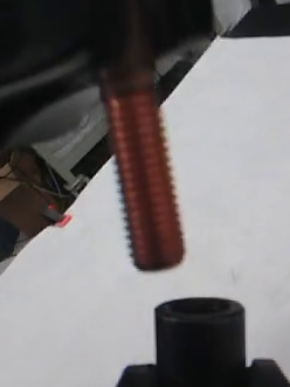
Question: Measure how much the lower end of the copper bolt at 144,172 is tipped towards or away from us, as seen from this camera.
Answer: Away by 4°

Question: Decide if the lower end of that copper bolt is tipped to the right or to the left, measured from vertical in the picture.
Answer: Right

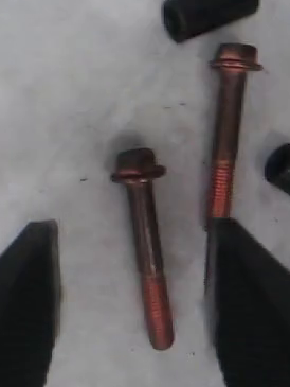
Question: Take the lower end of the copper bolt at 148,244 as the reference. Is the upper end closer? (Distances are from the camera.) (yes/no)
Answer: Yes

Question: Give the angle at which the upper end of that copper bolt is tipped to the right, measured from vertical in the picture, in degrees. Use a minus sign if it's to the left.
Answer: -8

